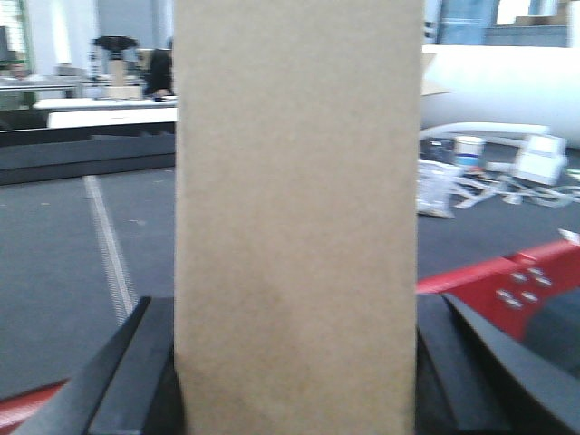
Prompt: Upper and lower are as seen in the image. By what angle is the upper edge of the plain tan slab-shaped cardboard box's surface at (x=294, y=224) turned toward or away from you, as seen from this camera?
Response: toward by 4°

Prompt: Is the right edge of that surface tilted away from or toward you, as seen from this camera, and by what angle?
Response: away by 2°

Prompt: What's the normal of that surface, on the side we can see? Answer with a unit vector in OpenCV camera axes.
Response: (0.03, 0.06, -1.00)

